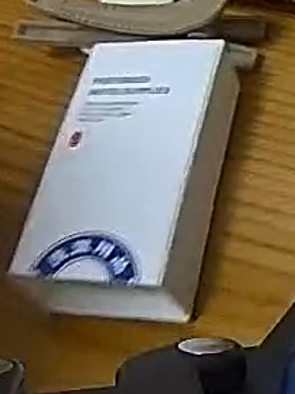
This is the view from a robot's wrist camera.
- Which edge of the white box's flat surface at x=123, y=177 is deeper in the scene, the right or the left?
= left
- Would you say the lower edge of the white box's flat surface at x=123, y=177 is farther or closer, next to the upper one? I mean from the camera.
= closer
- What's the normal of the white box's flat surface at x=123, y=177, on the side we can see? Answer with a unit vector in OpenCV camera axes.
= x=-0.30, y=-0.58, z=-0.75
